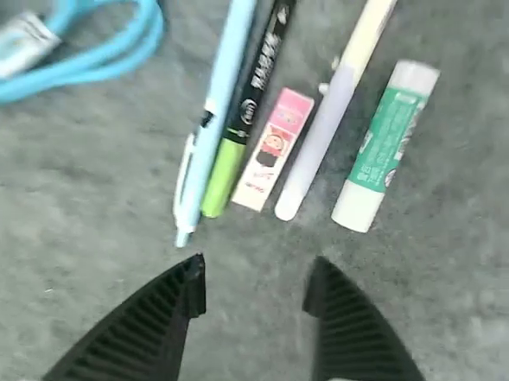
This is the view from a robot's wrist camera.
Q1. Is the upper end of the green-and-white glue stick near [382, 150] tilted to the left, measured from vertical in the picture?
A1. no

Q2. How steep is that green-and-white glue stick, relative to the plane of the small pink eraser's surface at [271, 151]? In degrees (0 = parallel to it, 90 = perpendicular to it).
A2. 0 deg

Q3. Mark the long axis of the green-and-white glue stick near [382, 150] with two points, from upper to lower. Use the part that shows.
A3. [420, 62] and [349, 228]

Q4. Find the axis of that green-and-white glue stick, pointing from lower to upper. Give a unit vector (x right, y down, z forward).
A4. (0.33, -0.93, -0.16)

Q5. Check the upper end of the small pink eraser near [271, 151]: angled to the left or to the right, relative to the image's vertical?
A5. right

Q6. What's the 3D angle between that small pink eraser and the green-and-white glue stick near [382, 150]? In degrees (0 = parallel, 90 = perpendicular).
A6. 5 deg

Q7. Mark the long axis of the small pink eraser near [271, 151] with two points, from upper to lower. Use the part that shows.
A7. [298, 92] and [245, 207]

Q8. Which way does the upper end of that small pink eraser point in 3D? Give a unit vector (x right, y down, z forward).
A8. (0.41, -0.90, -0.15)

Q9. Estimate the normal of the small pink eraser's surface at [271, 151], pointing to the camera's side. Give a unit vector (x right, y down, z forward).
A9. (0.05, 0.19, -0.98)

